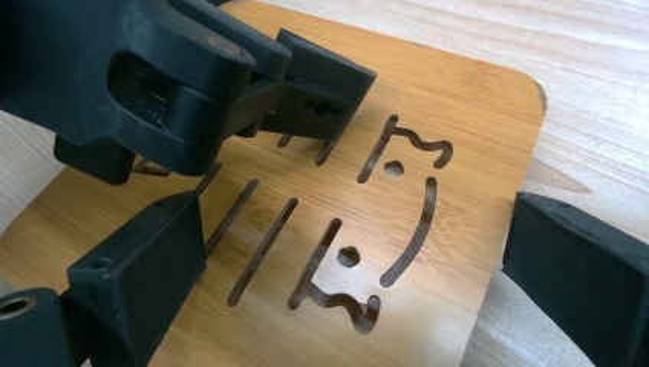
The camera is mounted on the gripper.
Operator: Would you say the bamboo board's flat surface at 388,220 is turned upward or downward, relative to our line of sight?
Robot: up
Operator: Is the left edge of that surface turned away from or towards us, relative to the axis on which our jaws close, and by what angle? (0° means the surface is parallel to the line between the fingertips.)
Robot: 9° away
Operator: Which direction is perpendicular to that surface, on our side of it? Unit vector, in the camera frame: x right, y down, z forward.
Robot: (-0.15, -0.41, -0.90)
